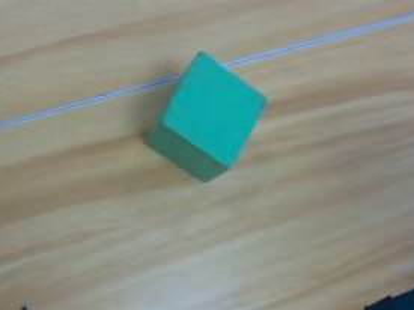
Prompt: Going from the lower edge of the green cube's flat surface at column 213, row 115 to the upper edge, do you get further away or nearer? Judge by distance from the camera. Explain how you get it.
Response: Normal (right, down, forward): x=0.28, y=-0.21, z=-0.94
Result: further away

